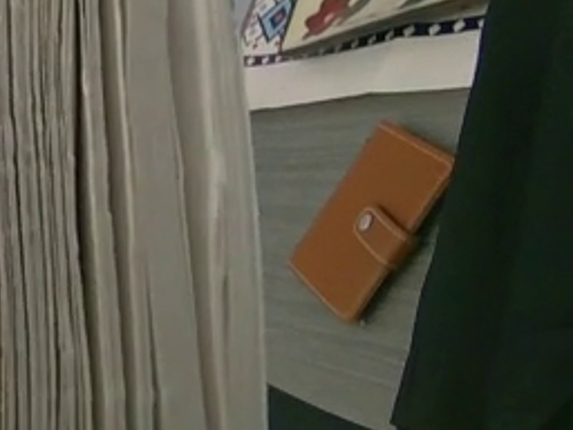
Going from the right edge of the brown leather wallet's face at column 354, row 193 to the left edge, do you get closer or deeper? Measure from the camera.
deeper
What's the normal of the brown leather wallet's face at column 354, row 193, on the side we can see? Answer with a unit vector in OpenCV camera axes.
x=-0.77, y=-0.38, z=-0.51
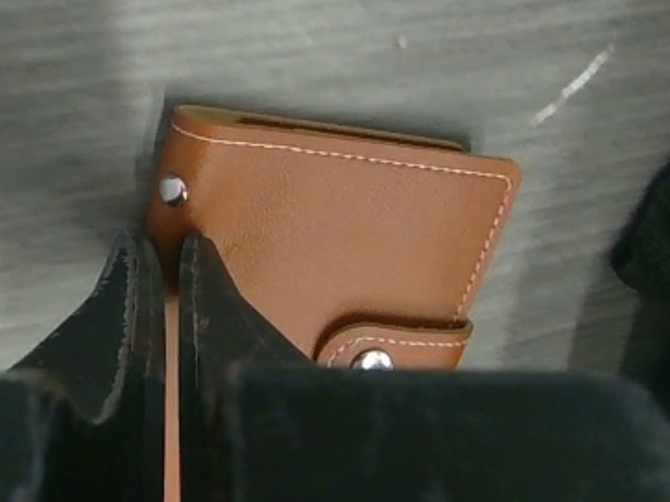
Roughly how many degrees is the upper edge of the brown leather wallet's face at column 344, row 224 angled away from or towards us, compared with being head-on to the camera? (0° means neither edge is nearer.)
27° towards us
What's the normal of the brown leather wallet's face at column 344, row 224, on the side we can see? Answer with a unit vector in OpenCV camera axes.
x=0.38, y=0.44, z=-0.81
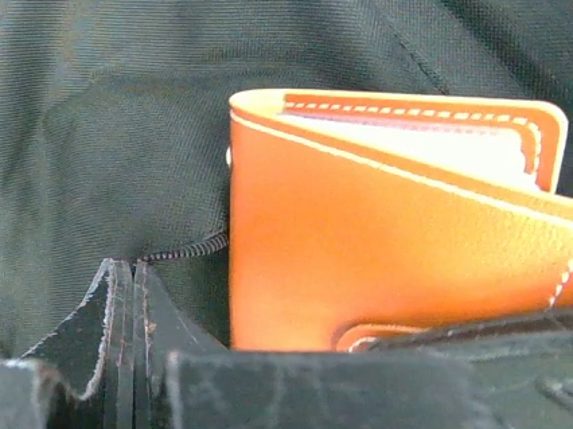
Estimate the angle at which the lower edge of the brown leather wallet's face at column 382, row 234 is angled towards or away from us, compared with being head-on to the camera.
28° away from us
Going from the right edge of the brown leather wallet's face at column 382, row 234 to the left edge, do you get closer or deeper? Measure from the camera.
deeper
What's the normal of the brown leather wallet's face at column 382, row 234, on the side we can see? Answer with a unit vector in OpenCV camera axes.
x=-0.40, y=0.42, z=-0.81
